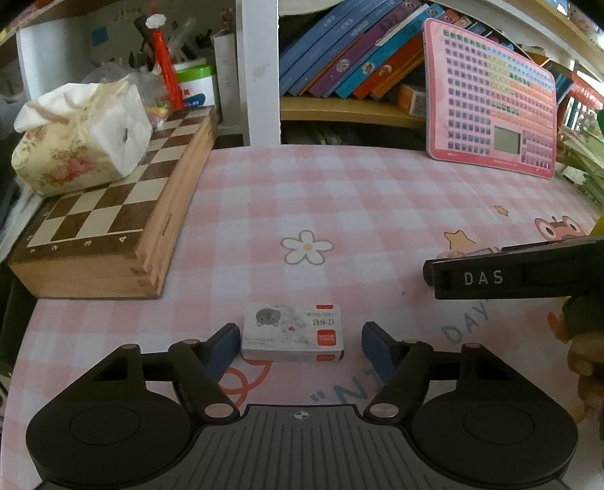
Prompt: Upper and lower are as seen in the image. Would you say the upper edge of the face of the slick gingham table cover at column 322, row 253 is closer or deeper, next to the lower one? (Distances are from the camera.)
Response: Deeper.

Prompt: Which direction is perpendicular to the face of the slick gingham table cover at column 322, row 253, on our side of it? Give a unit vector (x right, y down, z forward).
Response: [0.03, -0.71, -0.70]

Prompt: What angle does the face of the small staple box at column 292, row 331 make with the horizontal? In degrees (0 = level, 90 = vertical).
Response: 5°.

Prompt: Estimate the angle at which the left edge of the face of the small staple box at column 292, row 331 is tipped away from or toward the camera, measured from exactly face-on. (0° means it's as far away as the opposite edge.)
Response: Away by 2°.

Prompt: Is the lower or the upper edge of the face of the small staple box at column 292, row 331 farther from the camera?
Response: Upper.

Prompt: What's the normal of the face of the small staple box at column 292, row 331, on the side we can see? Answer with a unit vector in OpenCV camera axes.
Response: [0.00, -0.65, -0.76]

